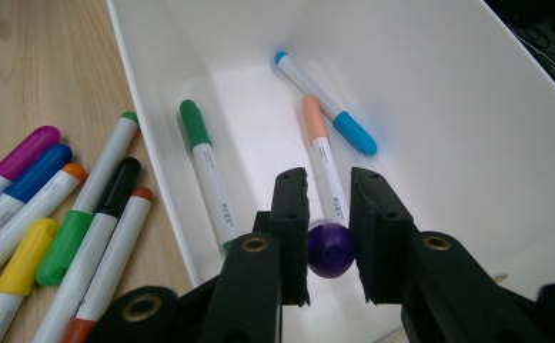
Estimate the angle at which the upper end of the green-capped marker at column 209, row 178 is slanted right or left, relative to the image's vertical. 17° left
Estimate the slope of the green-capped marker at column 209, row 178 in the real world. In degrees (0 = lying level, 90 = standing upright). 0°
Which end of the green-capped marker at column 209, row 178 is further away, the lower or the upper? the upper end
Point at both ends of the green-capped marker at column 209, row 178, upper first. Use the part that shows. column 185, row 100 and column 232, row 253
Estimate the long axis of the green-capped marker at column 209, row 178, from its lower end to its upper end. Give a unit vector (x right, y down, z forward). [-0.34, -0.87, 0.36]
